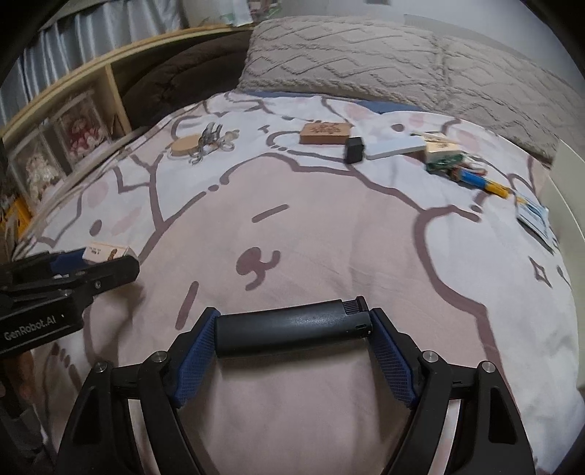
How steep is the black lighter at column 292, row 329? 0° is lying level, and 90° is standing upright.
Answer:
6°
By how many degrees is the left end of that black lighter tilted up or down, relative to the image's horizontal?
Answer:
down by 9°
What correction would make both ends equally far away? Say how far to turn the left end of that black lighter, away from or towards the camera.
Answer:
turn it away from the camera by 4°
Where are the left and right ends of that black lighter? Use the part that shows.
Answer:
column 213, row 339 and column 370, row 313
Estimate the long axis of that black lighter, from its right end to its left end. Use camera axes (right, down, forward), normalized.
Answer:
[-0.98, 0.13, -0.12]
